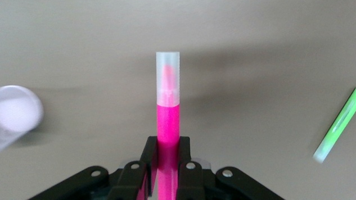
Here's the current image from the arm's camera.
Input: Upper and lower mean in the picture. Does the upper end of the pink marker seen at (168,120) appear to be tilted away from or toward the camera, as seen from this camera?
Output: toward
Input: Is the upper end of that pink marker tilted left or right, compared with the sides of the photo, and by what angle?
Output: 0°
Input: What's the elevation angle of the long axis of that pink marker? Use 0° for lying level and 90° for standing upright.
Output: 10°
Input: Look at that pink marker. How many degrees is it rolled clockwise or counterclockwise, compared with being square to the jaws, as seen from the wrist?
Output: clockwise by 2°
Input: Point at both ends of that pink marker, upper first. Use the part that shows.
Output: (169,52) and (168,199)
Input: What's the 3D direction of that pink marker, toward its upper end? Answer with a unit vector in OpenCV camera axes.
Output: (0.01, -0.98, -0.20)
